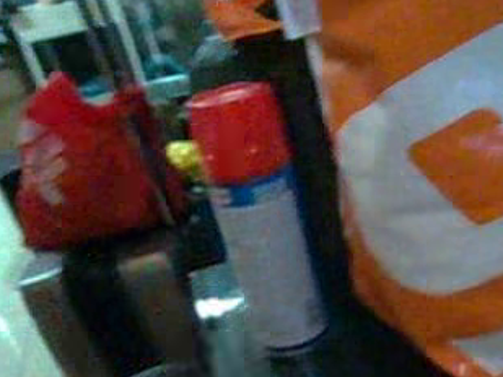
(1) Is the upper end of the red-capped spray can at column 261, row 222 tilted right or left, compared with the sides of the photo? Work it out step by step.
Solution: Ends: upper column 224, row 85; lower column 295, row 347
Result: left
